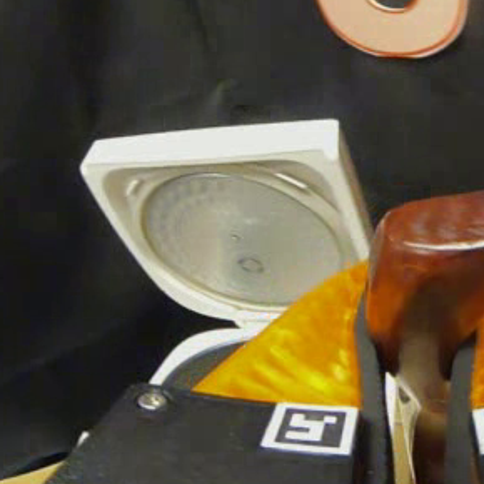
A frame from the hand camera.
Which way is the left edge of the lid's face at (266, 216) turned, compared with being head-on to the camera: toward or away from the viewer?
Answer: Away
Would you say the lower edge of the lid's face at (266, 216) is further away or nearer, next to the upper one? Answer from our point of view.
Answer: Further away
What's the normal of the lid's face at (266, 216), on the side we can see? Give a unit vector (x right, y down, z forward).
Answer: [-0.33, 0.66, -0.67]
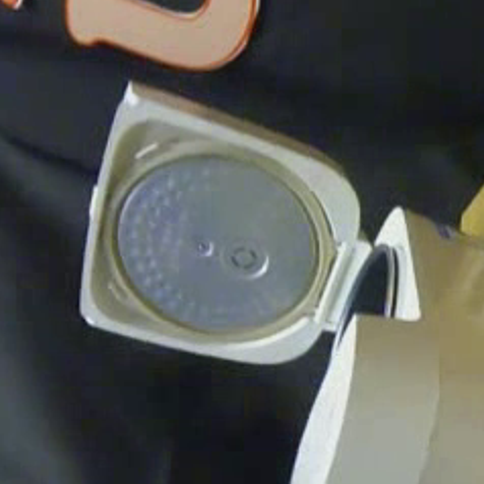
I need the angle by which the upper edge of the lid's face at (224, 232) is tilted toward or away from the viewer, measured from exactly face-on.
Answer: 27° toward
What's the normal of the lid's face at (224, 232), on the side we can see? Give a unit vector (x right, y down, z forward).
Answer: [0.01, 0.47, -0.88]
